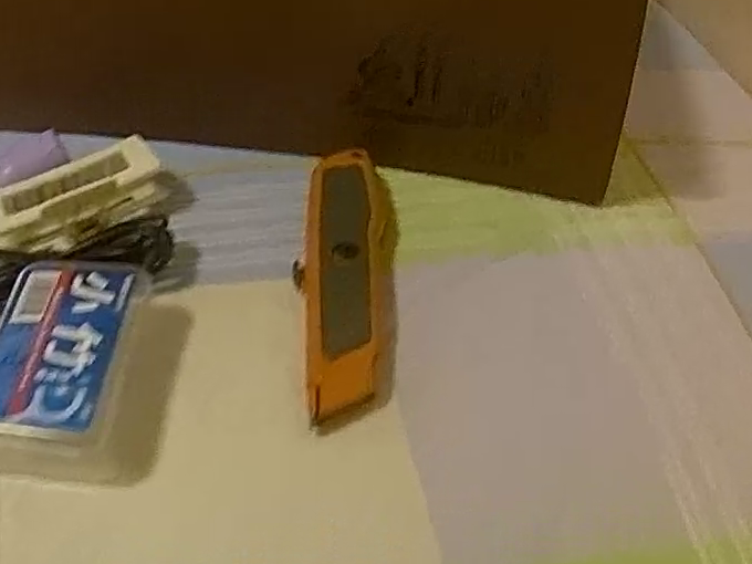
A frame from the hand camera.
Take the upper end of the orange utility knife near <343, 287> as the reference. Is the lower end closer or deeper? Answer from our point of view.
Closer
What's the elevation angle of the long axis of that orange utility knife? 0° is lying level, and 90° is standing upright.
2 degrees
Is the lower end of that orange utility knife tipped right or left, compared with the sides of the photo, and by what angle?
1 degree left
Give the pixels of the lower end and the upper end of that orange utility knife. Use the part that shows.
<339, 425> and <343, 150>
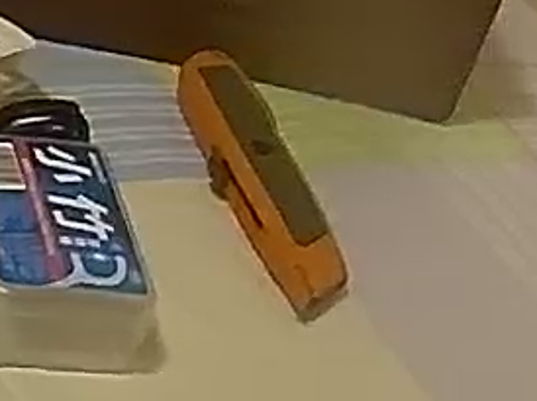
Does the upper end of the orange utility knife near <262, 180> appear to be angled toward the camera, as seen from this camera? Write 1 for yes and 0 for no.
0
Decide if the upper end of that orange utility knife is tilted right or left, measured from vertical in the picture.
Left
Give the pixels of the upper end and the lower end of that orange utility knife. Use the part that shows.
<191, 56> and <329, 307>
